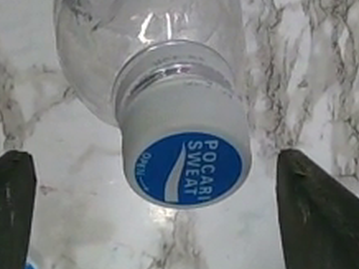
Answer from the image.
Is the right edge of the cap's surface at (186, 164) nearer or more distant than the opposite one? More distant.
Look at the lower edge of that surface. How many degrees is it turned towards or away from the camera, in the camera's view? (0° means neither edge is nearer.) Away by 43 degrees.
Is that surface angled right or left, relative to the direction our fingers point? Right.
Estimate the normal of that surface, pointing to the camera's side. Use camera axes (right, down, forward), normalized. [0.17, 0.64, -0.75]
